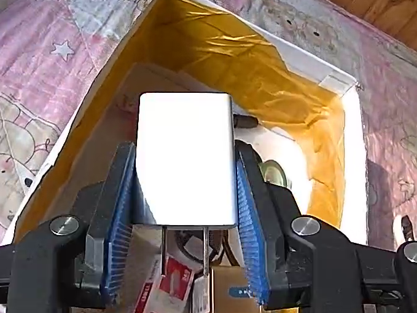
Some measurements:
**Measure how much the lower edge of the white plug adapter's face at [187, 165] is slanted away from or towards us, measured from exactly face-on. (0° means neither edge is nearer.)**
11 deg towards

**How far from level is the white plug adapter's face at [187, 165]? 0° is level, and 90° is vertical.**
26 deg

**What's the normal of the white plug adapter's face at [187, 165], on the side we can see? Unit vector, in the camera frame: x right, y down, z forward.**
[0.05, -0.21, -0.98]

